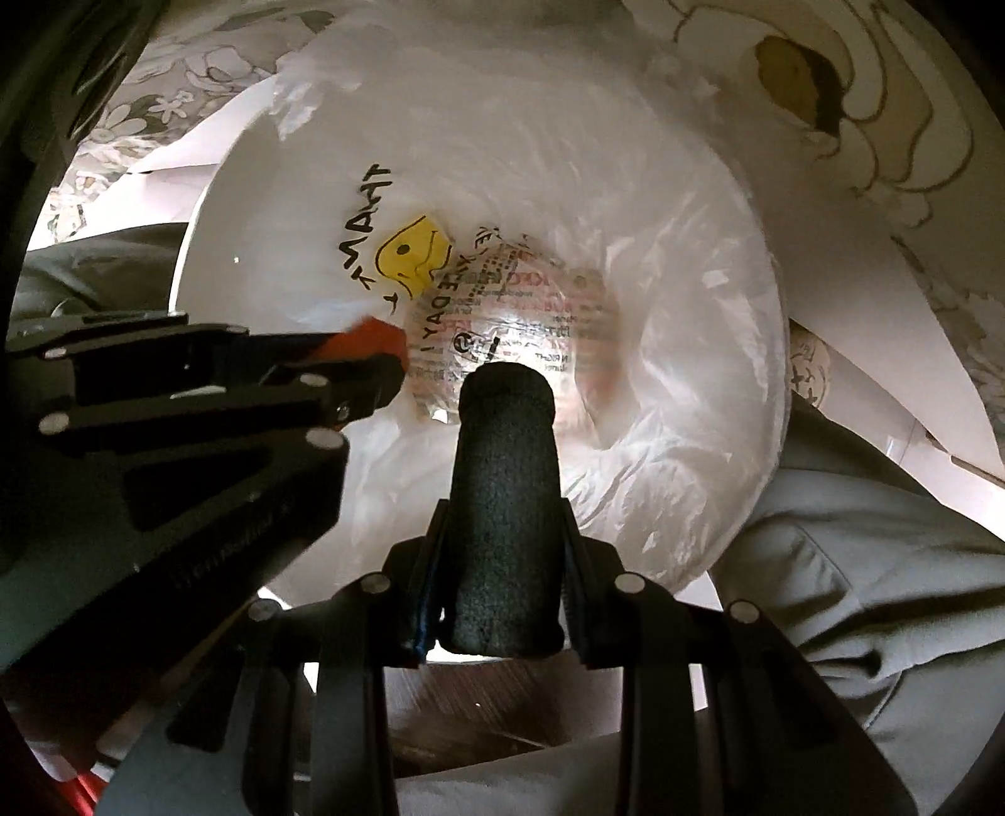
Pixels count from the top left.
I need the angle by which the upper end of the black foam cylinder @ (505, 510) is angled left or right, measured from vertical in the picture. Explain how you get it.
Ends: upper (513, 362); lower (497, 656)
Result: 3° right
